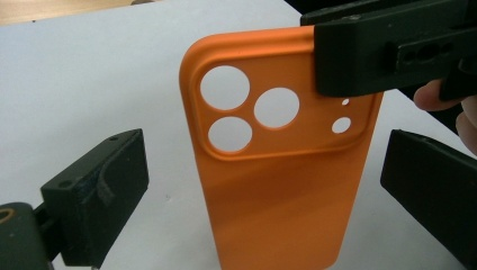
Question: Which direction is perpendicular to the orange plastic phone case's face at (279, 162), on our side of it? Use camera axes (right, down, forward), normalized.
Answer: (0.08, 0.55, -0.83)

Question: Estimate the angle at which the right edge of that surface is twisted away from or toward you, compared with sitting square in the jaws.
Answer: 4° away

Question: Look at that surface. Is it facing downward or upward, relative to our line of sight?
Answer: down

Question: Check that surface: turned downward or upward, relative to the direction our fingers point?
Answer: down

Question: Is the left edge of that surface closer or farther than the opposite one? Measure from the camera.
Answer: closer

